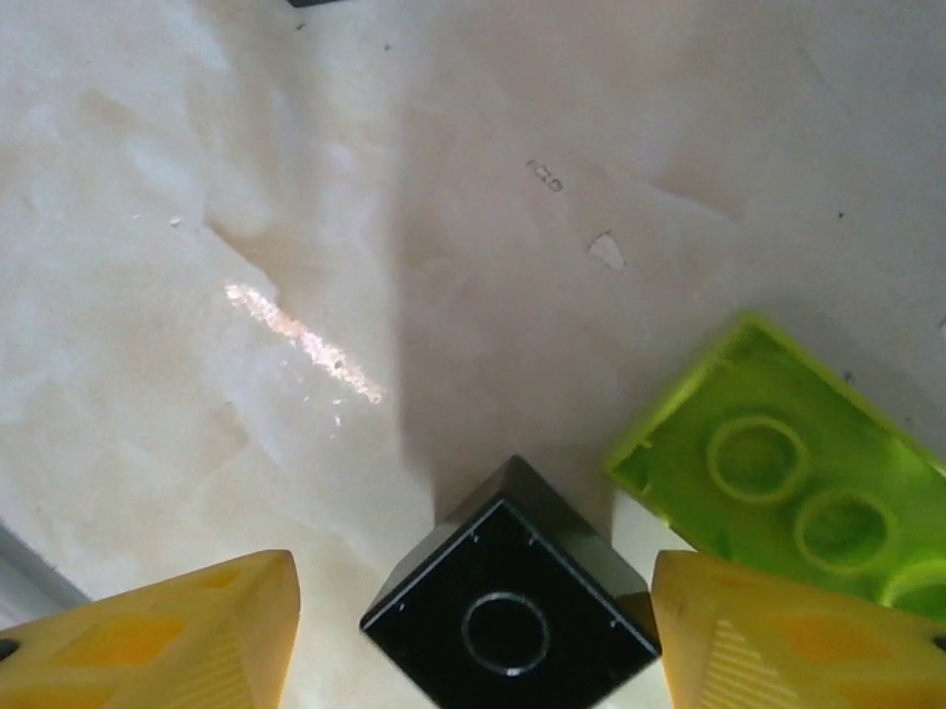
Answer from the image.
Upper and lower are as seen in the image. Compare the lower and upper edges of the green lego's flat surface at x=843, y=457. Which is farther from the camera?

The lower edge

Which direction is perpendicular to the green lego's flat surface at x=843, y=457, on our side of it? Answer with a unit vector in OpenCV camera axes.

x=-0.22, y=0.12, z=-0.97

